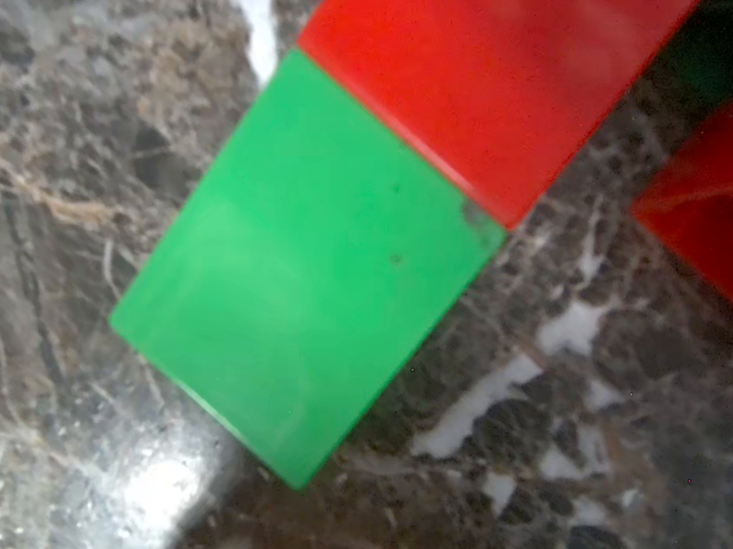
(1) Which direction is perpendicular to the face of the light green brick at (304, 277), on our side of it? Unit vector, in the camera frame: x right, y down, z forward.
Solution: x=-0.03, y=0.03, z=-1.00
